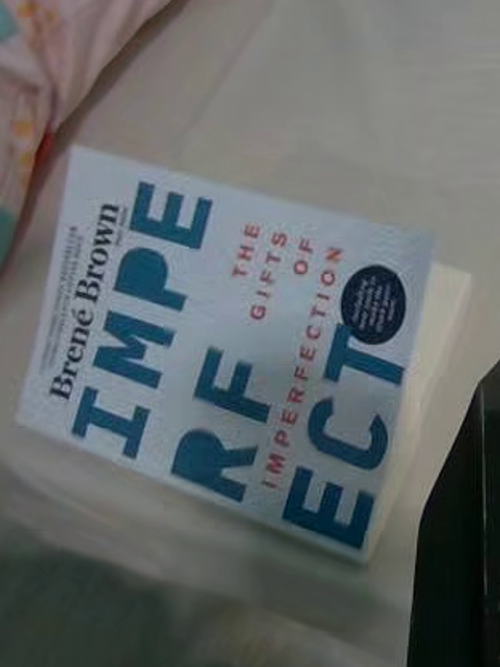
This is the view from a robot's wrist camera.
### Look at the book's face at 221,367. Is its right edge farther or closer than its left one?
Closer

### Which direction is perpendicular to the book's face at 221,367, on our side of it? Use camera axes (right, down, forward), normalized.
x=-0.51, y=-0.03, z=-0.86

